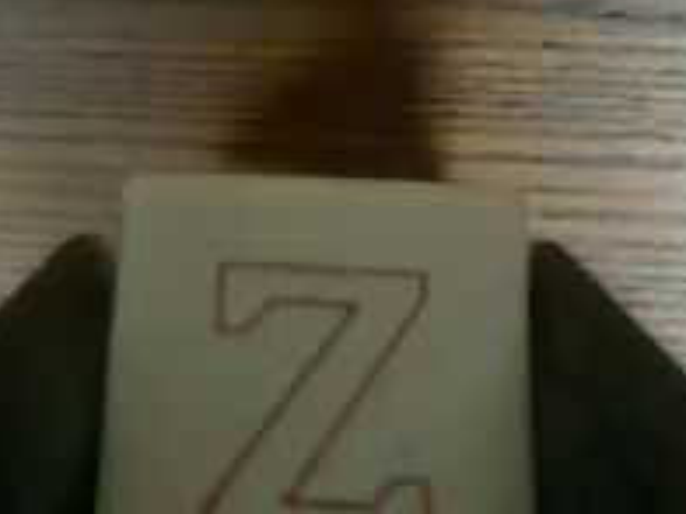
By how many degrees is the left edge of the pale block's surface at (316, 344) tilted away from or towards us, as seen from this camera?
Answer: 0 degrees
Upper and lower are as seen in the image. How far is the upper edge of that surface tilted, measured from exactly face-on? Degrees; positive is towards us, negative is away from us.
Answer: -6
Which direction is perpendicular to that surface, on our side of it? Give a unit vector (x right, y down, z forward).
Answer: (0.02, -0.17, -0.98)
